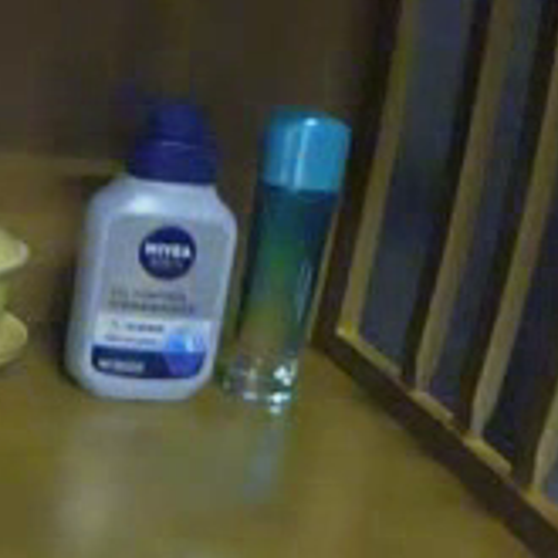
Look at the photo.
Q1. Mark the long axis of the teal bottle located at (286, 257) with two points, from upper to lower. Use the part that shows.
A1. (313, 109) and (254, 405)

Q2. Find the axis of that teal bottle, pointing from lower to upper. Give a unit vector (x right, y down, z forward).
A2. x=0.18, y=-0.93, z=-0.33

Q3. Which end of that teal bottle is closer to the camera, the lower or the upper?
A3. the upper end

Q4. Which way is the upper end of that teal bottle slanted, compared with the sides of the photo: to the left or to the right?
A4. to the right

